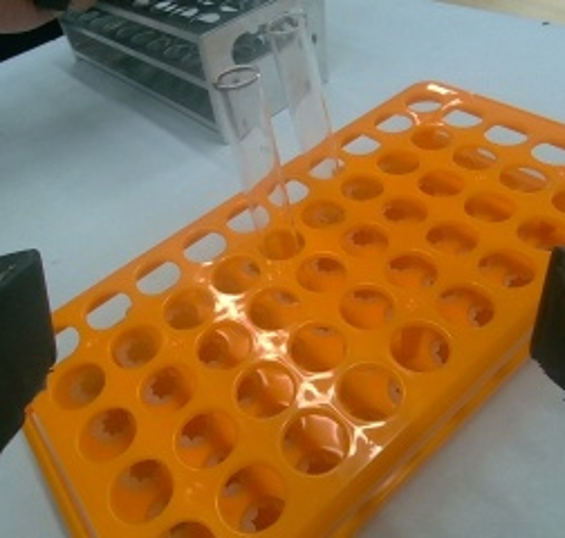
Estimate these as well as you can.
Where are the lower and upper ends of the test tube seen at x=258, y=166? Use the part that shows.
x=283, y=258 and x=231, y=67
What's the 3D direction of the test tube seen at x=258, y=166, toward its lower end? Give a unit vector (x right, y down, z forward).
(0.17, 0.60, 0.78)
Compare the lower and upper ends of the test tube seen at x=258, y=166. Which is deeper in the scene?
lower
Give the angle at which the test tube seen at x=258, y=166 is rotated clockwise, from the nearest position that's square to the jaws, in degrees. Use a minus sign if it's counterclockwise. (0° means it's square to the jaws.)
-15
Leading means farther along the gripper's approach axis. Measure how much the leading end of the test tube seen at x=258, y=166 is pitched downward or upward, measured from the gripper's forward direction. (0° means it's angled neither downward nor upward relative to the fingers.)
56° down
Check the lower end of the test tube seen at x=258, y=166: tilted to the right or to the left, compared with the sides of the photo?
right
